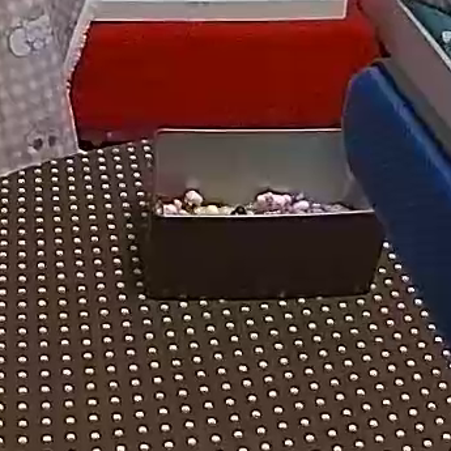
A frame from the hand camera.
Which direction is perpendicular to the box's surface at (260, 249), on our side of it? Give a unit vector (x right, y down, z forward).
(0.09, 0.63, -0.77)

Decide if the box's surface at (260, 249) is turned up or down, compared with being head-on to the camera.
down

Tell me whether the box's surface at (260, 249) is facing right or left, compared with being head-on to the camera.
right

